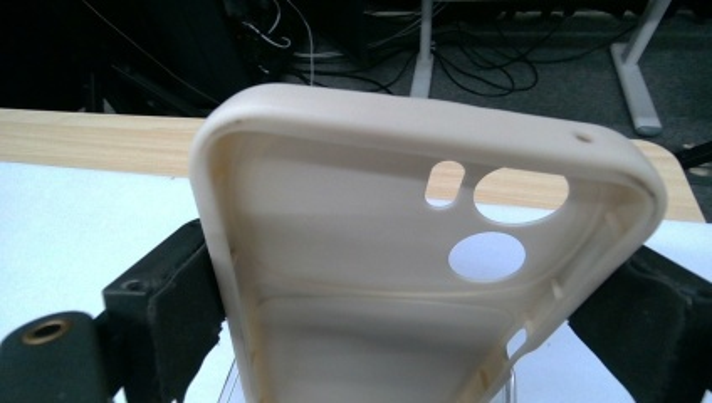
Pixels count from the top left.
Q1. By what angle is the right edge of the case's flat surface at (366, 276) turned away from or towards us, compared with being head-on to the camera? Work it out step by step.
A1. Normal (right, down, forward): [-0.05, 0.56, -0.83]
Result: 2° towards us.

